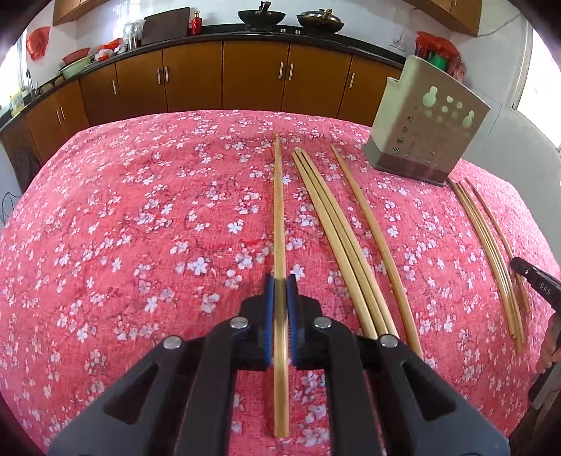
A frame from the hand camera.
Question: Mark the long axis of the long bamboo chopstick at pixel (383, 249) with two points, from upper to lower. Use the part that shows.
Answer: (331, 144) and (418, 359)

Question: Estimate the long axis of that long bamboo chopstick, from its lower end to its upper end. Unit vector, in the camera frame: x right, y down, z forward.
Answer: [-0.12, -0.79, 0.61]

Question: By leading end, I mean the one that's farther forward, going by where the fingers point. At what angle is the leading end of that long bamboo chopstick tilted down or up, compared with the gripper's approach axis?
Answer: 37° up.

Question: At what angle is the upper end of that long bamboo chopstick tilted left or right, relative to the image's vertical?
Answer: 22° left.

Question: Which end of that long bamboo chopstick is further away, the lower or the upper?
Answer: Upper.

